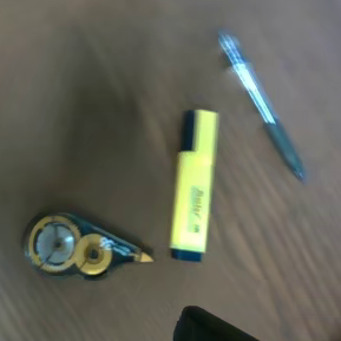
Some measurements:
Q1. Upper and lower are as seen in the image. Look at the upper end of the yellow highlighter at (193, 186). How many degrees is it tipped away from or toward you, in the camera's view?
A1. 8 degrees away from me

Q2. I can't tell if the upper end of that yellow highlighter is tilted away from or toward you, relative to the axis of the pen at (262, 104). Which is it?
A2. away from me

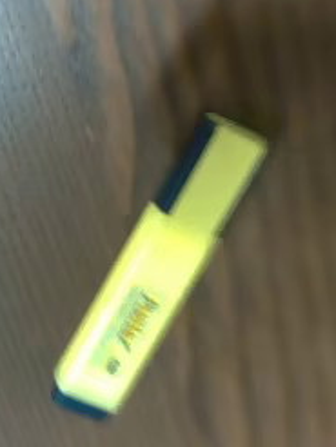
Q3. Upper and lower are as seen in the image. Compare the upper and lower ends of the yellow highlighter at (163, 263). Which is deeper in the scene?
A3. the lower end

